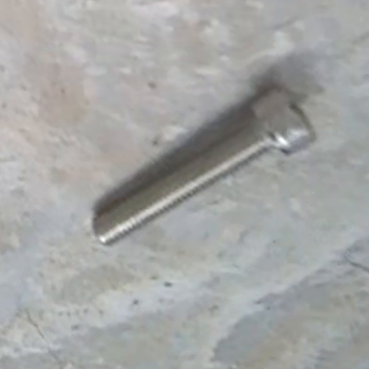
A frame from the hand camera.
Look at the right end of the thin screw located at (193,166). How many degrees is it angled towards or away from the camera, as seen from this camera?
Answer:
towards by 13 deg
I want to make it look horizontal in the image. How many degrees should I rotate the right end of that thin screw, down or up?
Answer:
turn it down by 32 deg
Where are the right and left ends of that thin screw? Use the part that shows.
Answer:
(297,101) and (92,229)
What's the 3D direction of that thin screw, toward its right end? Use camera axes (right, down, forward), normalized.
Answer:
[0.83, -0.51, -0.23]
